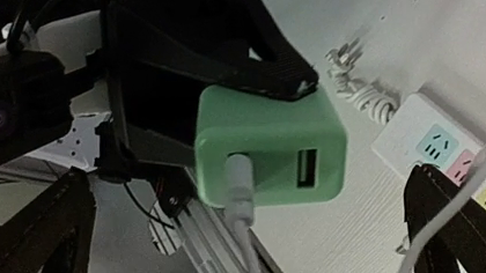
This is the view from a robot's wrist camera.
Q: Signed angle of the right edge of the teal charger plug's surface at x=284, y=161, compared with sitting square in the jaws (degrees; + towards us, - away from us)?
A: -1
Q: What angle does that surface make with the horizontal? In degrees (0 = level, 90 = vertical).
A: 53 deg
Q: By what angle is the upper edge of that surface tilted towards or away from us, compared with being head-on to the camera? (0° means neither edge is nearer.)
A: towards us by 30 deg
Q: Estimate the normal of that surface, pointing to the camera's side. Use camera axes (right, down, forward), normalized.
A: (0.01, 0.44, -0.90)
